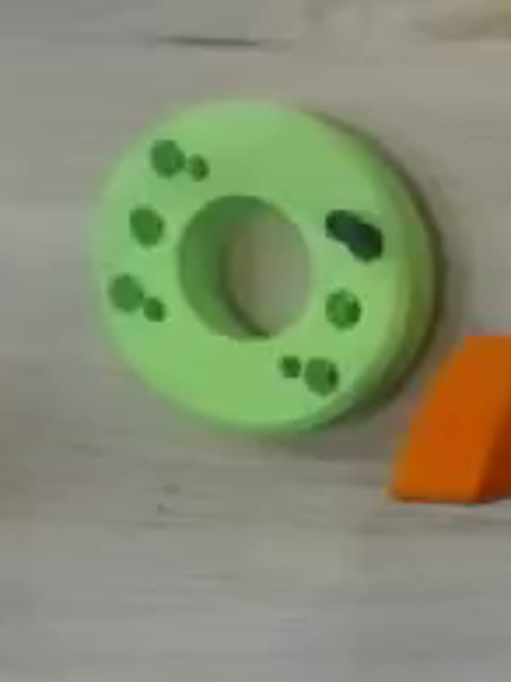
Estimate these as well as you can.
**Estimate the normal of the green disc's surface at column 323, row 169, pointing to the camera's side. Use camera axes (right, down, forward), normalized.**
(-0.52, -0.03, -0.85)

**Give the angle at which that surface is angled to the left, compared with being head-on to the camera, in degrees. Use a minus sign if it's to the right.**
29

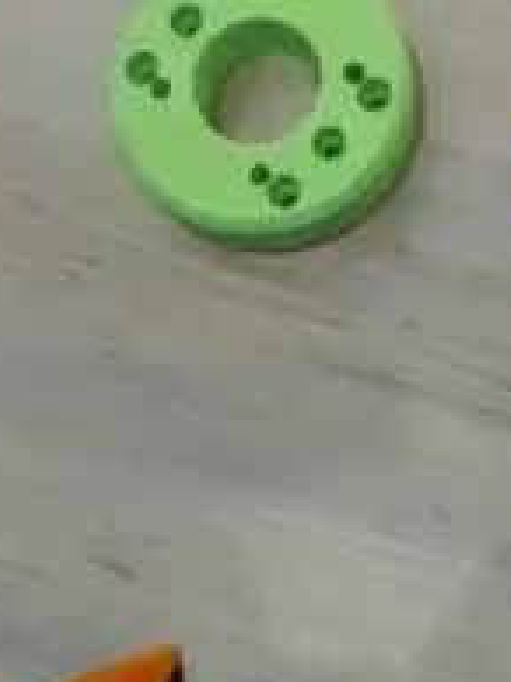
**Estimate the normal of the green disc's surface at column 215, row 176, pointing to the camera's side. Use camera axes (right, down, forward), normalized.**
(-0.23, -0.28, -0.93)

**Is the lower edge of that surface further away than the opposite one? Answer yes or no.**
No

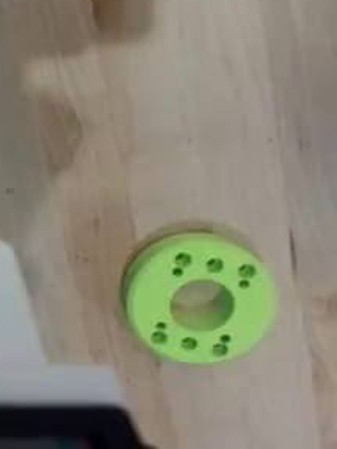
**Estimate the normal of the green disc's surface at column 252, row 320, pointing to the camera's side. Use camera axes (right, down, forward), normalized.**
(0.31, 0.33, -0.89)

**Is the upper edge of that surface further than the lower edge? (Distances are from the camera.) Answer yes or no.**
No

